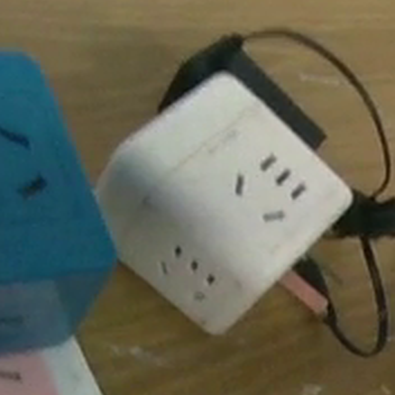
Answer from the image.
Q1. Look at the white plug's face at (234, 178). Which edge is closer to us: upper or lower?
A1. lower

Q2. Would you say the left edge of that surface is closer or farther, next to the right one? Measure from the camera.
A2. closer

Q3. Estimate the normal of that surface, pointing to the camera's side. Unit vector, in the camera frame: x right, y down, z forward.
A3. [0.31, -0.45, -0.84]

